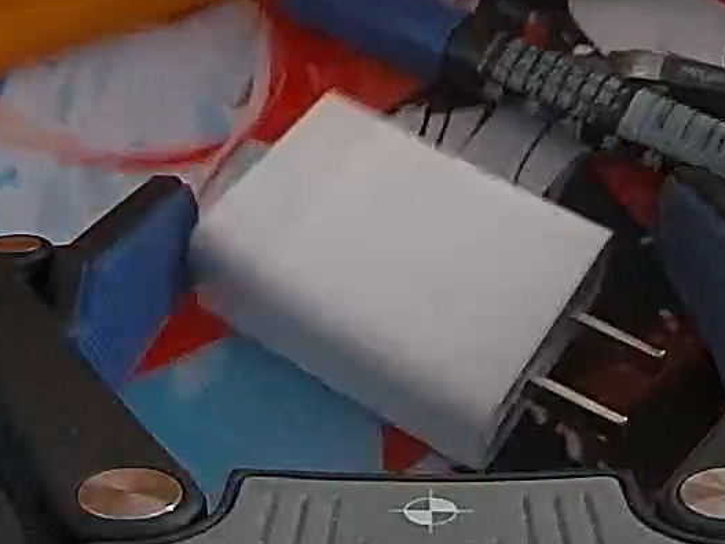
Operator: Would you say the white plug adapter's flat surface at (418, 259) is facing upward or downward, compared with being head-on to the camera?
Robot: up
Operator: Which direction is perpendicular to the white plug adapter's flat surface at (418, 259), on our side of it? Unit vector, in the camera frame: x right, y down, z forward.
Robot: [-0.01, -0.46, -0.89]
